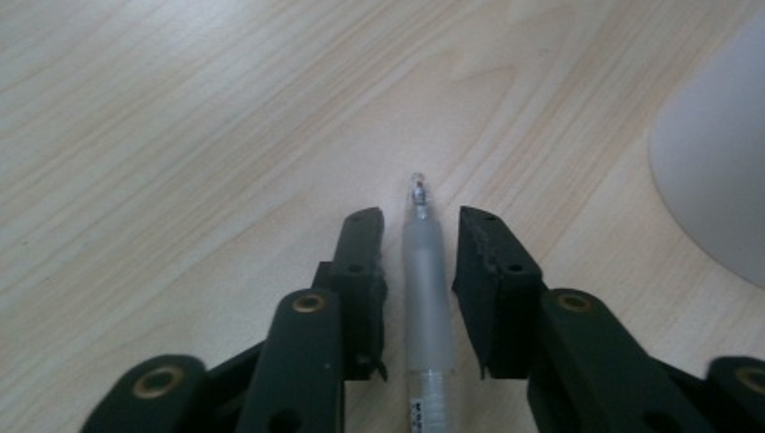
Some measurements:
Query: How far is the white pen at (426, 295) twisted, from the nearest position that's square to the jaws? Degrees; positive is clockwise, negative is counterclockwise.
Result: -1
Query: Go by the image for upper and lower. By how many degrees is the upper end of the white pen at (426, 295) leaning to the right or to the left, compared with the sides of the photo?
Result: 3 degrees to the left
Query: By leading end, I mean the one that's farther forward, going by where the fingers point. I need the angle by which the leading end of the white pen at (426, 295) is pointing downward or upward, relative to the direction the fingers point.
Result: 48 degrees upward
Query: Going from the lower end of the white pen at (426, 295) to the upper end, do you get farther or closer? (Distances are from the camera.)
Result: Farther
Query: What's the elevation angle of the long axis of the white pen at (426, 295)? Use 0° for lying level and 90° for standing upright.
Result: 3 degrees
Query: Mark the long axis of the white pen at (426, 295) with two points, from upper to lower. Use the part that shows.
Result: (418, 173) and (433, 432)
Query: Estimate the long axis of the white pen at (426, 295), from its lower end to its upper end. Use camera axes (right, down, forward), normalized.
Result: x=-0.01, y=-0.91, z=0.41
